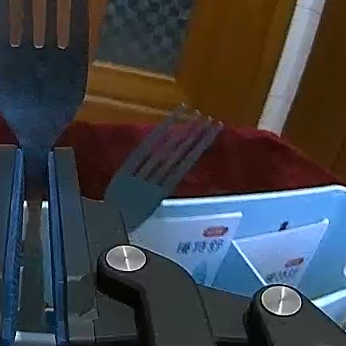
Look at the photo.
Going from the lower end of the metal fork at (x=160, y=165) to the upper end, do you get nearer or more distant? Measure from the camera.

nearer

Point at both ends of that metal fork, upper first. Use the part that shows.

(x=206, y=110) and (x=112, y=218)

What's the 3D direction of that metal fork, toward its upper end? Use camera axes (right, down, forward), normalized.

(0.63, -0.71, -0.33)

